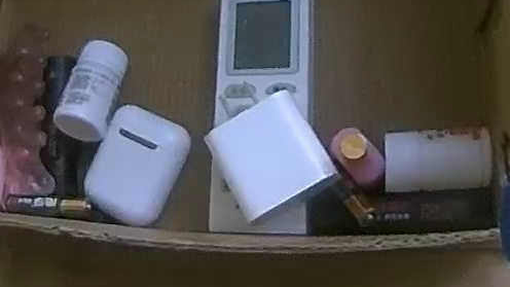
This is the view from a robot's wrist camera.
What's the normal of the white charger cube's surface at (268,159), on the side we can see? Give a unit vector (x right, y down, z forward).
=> [-0.20, -0.20, -0.96]
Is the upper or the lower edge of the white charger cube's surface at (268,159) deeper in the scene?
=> Upper.
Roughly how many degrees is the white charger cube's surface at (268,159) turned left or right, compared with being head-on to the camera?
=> 11 degrees left.
